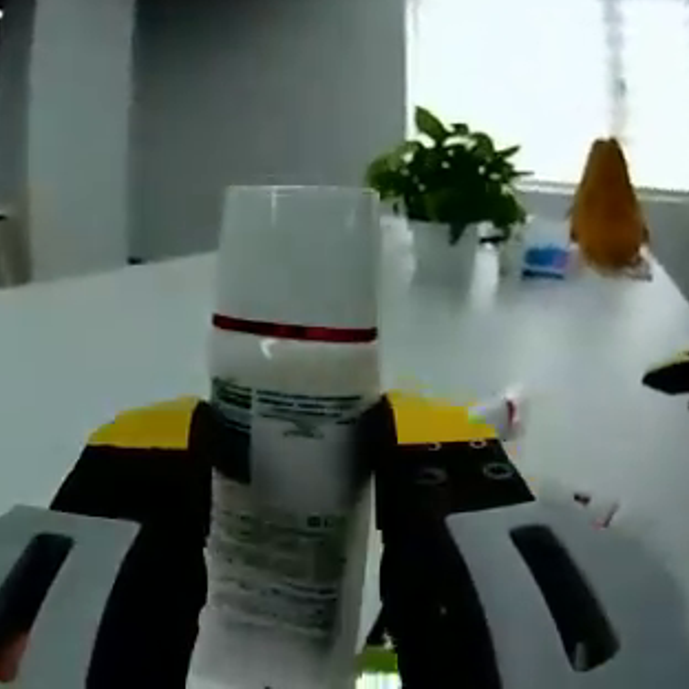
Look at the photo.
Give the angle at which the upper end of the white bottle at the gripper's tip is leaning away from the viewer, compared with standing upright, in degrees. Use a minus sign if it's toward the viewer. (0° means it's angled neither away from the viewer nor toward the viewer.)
14
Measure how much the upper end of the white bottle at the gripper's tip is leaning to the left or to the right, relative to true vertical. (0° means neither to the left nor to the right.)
0 degrees
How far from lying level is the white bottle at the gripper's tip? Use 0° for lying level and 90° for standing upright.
76 degrees
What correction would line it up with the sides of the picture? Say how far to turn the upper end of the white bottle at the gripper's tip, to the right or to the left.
Turn it left by 3 degrees
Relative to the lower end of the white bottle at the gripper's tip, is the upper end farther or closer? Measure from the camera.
Closer
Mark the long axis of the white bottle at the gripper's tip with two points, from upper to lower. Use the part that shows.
x=301, y=187 and x=281, y=636
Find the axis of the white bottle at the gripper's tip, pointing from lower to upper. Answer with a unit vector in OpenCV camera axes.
(0.03, -0.99, -0.15)
